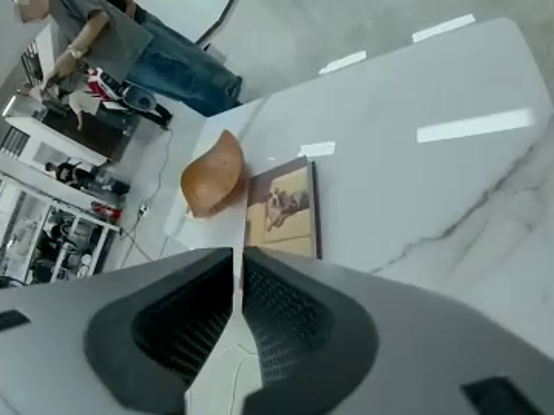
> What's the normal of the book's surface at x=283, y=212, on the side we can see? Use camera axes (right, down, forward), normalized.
(-0.64, -0.26, -0.73)
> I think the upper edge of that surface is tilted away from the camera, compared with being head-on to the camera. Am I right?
yes
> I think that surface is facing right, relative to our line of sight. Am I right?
no
